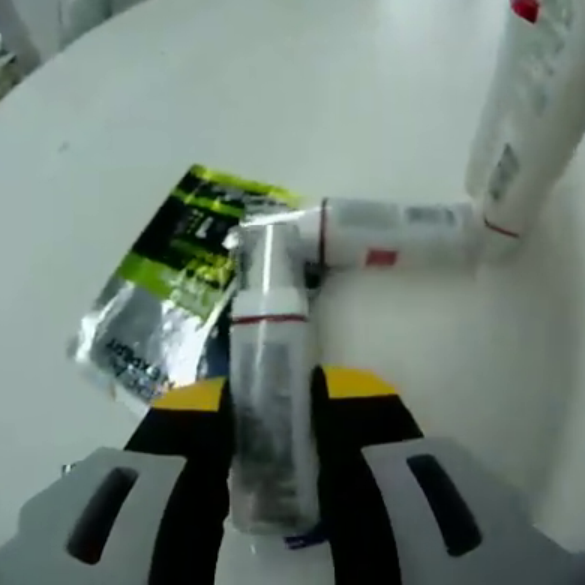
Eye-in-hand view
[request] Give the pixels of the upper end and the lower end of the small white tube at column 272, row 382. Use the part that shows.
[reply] column 266, row 223 and column 278, row 536
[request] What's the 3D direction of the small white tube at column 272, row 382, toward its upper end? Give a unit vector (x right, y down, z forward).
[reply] x=-0.07, y=-0.92, z=0.38
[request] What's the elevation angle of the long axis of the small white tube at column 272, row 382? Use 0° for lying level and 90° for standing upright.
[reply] 1°
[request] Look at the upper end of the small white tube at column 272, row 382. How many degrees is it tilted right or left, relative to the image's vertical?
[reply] left by 2°
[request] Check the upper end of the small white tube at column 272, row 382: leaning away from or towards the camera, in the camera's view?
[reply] away
